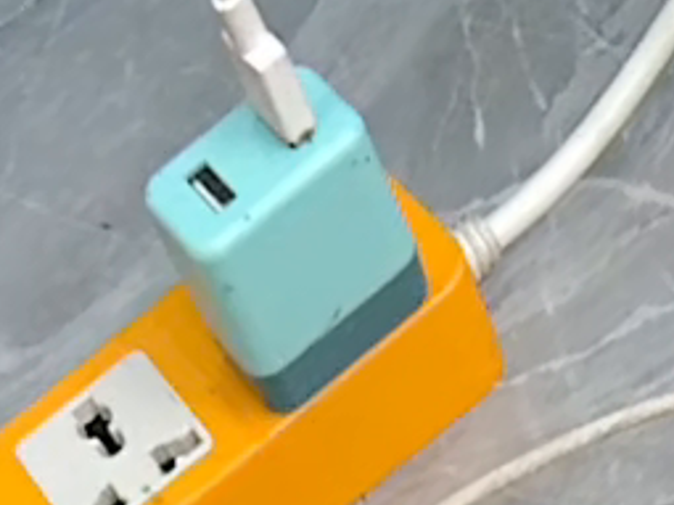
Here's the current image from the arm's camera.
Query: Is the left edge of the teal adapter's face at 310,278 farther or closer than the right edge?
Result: closer
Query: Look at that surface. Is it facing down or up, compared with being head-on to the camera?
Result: down
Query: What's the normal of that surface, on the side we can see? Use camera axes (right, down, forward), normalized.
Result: (0.52, 0.48, -0.71)
